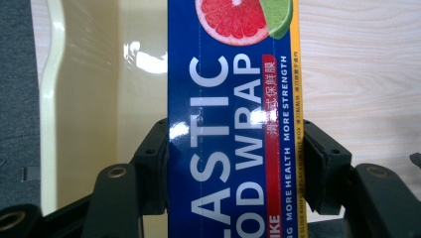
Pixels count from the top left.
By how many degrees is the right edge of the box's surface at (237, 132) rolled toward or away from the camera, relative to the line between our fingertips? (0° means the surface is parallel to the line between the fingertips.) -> 1° away
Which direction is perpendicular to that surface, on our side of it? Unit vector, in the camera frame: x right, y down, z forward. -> [0.02, -0.07, -1.00]
